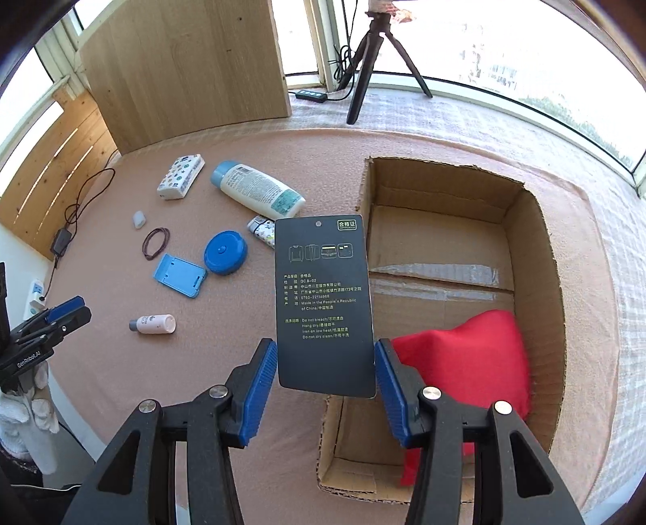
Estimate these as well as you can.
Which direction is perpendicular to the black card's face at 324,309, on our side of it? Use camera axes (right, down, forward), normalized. [-0.10, -0.24, -0.96]
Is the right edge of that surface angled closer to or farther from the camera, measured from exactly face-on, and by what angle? closer by 5 degrees
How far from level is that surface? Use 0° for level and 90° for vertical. 13 degrees
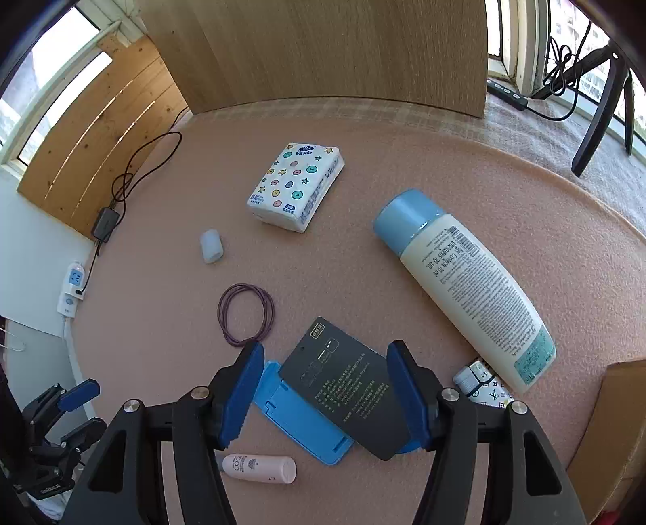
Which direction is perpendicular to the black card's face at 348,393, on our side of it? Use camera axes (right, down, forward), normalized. [-0.44, -0.47, -0.76]
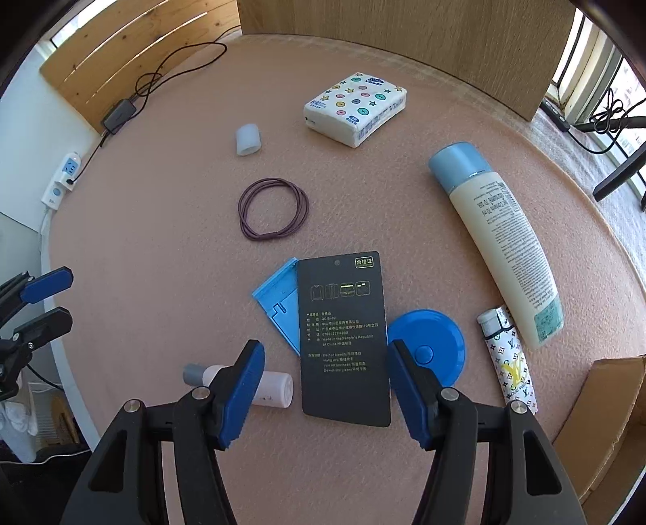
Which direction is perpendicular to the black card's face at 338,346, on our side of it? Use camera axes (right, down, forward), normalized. [-0.25, -0.25, -0.93]
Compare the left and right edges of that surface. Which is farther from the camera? left
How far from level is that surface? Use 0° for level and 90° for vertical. 7 degrees
